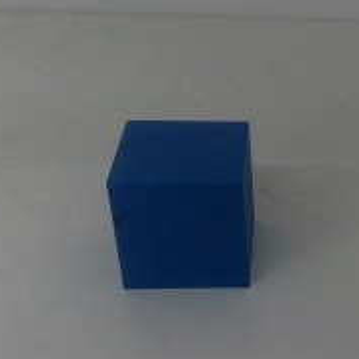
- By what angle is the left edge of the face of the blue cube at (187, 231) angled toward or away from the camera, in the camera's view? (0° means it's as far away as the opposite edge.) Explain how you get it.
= Normal (right, down, forward): [-0.08, 0.57, -0.82]
Result: 5° away
